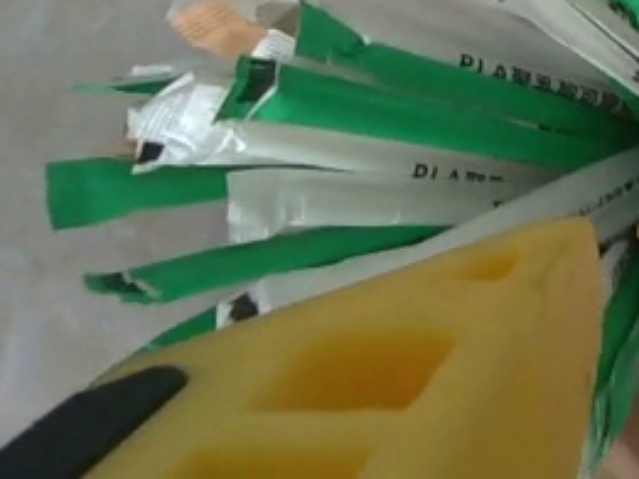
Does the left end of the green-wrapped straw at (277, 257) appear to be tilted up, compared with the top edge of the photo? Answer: no
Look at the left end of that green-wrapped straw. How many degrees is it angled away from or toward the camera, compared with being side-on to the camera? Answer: 14° toward the camera
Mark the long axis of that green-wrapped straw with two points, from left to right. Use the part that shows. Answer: (84, 296) and (440, 224)
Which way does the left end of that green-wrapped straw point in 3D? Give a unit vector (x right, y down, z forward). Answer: x=-0.95, y=0.13, z=-0.27
